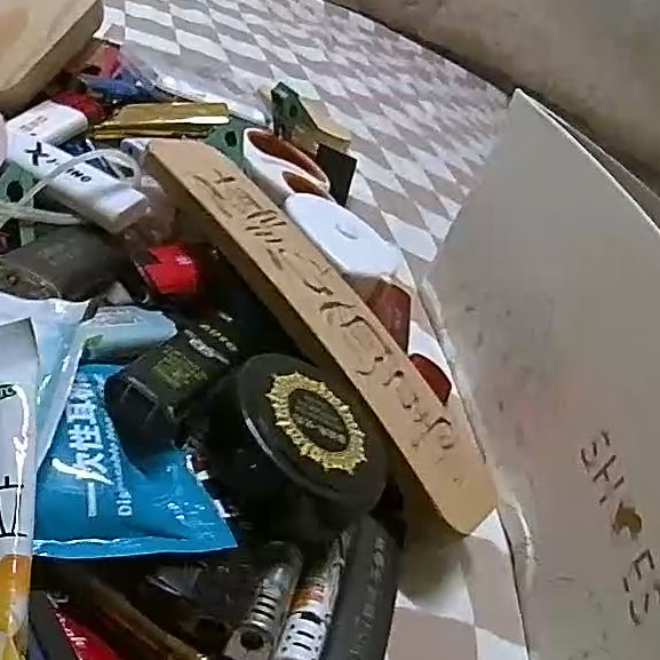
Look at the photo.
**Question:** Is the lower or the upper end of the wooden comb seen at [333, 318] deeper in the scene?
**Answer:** upper

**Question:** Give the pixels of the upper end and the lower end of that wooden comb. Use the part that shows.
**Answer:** [153, 139] and [484, 521]

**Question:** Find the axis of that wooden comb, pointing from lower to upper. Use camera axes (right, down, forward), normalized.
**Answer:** x=-0.66, y=-0.71, z=0.22

